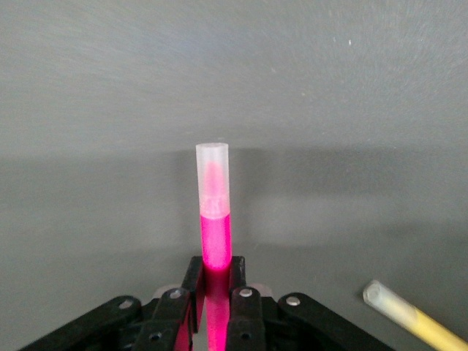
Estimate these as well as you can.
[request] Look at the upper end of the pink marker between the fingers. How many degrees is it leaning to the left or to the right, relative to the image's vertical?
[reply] 2 deg left
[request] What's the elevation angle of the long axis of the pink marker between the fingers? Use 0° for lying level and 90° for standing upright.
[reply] 5 deg
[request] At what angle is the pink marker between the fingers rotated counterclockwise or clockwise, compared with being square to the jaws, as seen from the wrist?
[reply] 0 deg
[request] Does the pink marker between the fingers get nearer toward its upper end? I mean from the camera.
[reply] yes
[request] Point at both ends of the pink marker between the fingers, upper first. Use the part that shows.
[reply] (211,143) and (219,350)
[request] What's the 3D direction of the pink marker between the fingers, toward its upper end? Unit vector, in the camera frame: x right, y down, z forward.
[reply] (-0.02, -0.99, -0.16)
